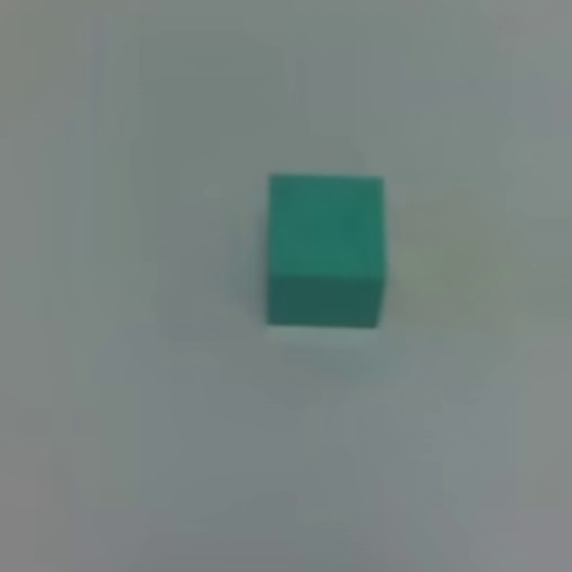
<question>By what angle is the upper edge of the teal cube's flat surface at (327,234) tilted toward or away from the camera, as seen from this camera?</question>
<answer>away from the camera by 27 degrees</answer>
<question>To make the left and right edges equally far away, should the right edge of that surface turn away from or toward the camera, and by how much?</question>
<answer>turn it toward the camera by 7 degrees</answer>
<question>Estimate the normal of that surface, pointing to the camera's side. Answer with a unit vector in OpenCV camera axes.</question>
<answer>x=0.08, y=-0.42, z=-0.91</answer>
